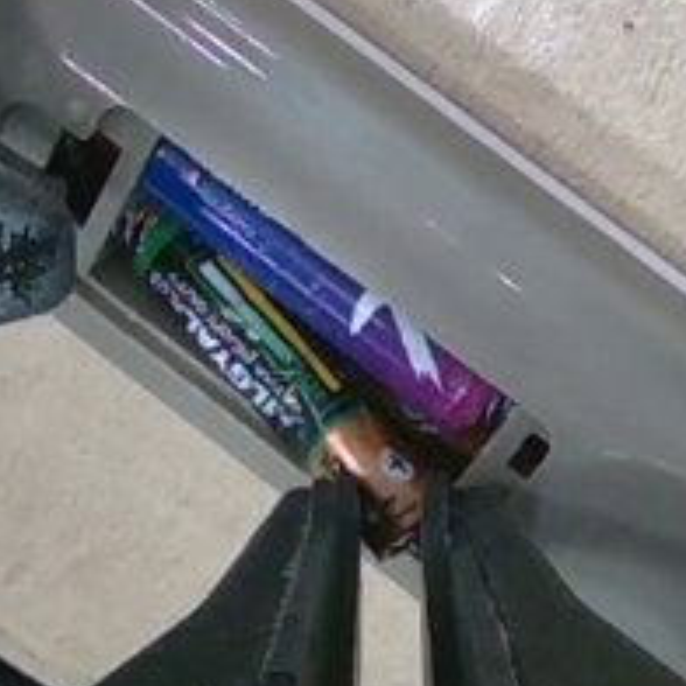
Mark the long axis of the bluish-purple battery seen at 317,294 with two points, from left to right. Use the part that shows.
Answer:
149,157 and 486,430
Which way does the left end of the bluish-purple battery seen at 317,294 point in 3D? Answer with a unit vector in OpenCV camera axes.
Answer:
(-0.77, -0.63, 0.09)
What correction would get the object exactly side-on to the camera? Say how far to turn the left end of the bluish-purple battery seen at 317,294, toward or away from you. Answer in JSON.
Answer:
{"turn": "toward", "degrees": 7}
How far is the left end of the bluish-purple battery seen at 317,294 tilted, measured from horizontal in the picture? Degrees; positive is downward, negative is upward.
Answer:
-39
